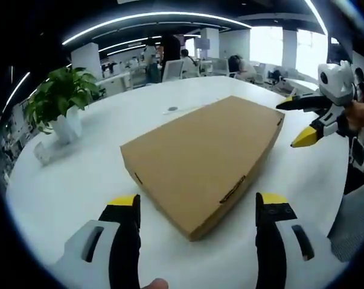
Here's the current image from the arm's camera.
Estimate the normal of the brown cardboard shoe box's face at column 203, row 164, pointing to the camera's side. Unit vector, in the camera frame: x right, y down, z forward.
[-0.10, -0.76, -0.64]
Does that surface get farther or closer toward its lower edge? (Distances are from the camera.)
Closer
